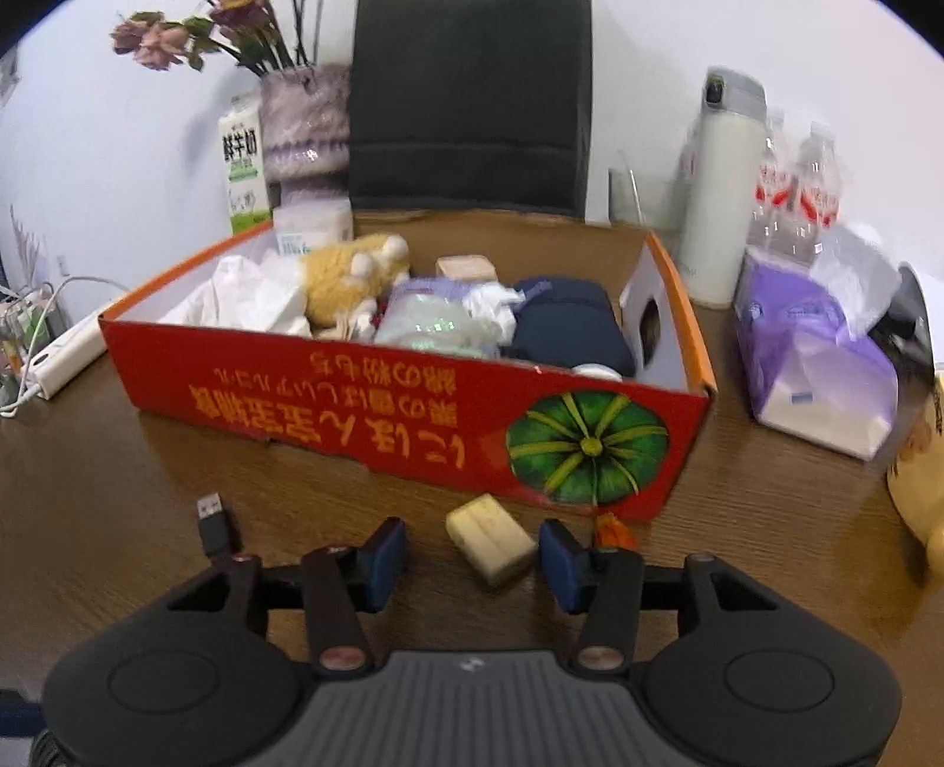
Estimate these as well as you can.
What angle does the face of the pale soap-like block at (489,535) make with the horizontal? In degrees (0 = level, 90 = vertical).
3°

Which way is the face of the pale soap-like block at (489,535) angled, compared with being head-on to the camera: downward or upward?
up

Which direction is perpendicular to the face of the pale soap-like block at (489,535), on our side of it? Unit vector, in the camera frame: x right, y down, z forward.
(-0.01, -0.80, -0.60)

